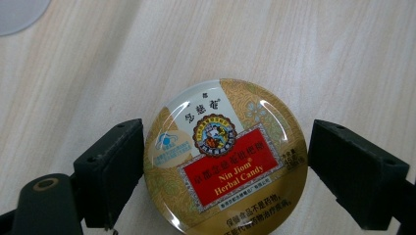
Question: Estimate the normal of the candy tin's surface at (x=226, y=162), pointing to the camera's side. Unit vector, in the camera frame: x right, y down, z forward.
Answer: x=0.05, y=-0.09, z=-0.99

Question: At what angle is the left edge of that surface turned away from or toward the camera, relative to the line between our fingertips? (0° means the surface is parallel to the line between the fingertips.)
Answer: 3° toward the camera

